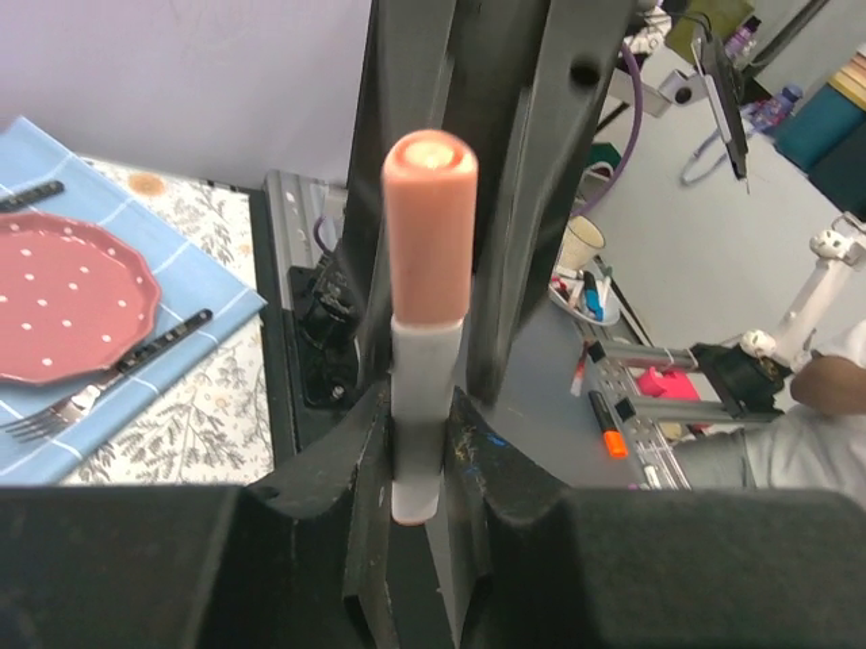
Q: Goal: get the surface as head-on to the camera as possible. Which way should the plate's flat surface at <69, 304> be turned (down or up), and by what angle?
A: Turn it 39° down
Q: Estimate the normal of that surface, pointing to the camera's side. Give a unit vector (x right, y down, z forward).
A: [0.47, -0.61, -0.64]
